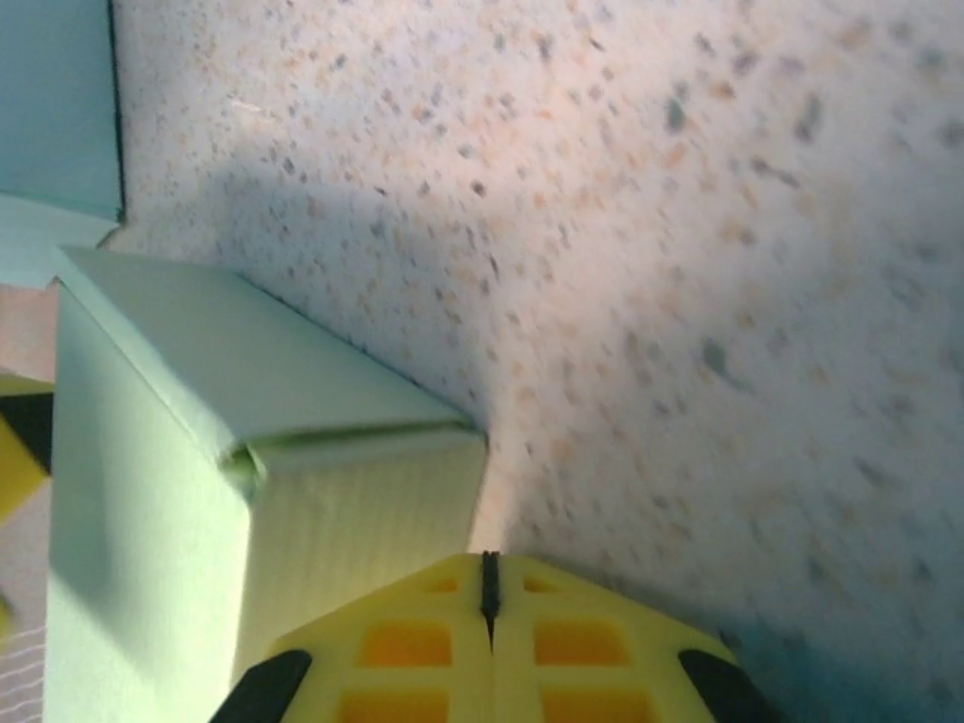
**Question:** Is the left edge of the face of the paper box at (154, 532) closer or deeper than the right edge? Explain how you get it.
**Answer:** Normal (right, down, forward): (-0.67, 0.04, -0.74)
Result: Deeper

